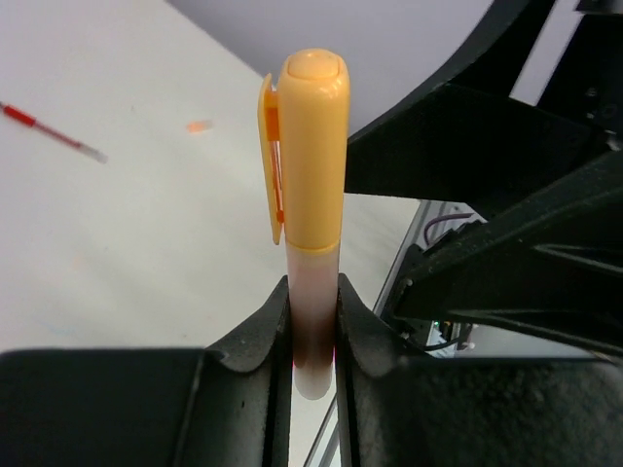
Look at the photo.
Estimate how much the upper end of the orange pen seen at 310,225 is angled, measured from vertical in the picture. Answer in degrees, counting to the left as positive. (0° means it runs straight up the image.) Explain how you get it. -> Ends: upper 305,49; lower 316,398
Result: 2
